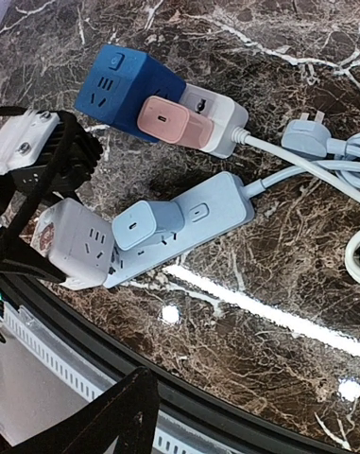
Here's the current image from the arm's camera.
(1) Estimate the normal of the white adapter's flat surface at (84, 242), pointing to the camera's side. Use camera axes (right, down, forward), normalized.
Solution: (0.77, -0.21, -0.60)
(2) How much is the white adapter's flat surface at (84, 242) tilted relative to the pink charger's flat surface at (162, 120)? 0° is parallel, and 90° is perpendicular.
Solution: 83 deg
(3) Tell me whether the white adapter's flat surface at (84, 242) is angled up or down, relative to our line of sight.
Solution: Up
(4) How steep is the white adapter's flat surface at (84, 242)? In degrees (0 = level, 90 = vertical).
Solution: 84 deg
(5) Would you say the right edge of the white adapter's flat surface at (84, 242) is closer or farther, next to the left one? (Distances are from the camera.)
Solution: Farther
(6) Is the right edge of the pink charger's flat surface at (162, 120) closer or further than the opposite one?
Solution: Closer
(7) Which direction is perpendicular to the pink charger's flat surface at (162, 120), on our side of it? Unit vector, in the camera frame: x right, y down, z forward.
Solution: (-0.48, 0.13, -0.87)
